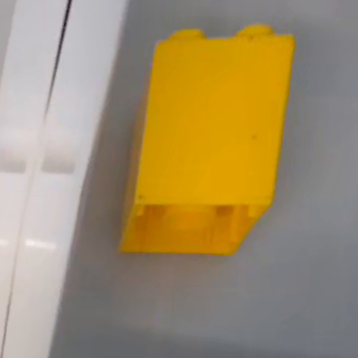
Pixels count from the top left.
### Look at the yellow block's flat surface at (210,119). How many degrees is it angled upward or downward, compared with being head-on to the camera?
upward by 29°

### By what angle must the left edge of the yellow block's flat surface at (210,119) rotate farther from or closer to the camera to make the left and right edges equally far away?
turn it farther from the camera by 13°

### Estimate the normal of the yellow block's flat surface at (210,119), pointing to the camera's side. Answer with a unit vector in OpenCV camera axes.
x=0.18, y=-0.42, z=-0.89

